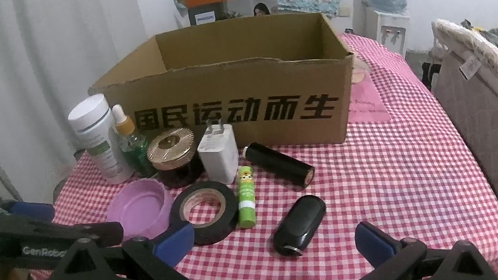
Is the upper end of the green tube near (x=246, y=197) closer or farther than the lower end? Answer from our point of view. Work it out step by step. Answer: Ends: upper (x=245, y=166); lower (x=247, y=228)
Axis, lower to upper (right, down, forward): [-0.03, -0.66, 0.75]
Result: Farther
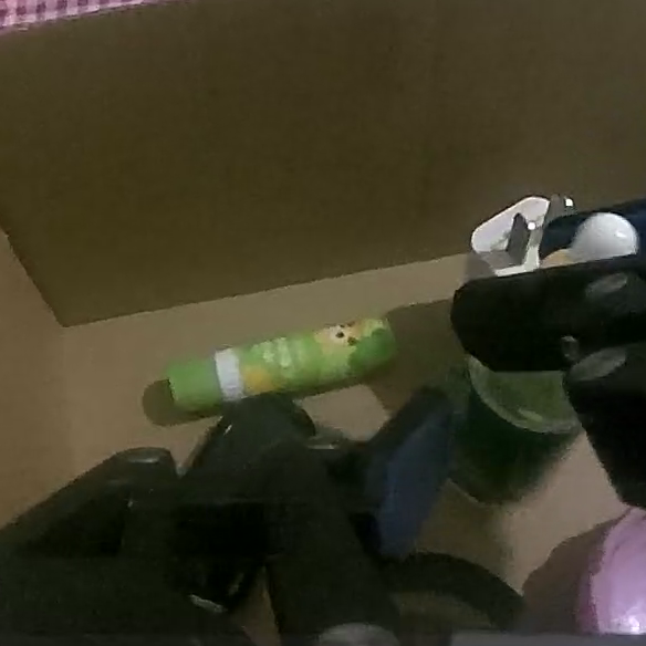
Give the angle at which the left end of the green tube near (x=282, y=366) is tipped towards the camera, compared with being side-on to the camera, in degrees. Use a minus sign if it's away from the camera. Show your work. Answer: Ends: left (x=169, y=390); right (x=395, y=341)
Axis, right to left (right, down, forward): [-0.97, 0.21, -0.11]
Result: 3
